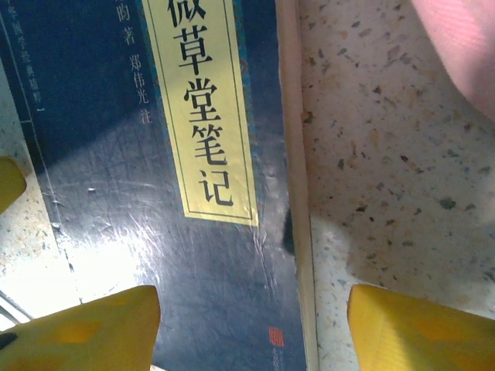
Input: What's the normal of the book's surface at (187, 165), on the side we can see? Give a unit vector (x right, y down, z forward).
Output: (-0.43, 0.30, -0.85)
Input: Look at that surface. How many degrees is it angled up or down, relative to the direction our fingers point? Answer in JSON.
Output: {"direction": "up", "degrees": 6}
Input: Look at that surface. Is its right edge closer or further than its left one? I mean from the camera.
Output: closer
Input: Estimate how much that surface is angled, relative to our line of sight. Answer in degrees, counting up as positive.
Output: -18
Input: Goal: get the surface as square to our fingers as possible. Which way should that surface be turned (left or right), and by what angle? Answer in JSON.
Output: {"turn": "right", "degrees": 25}
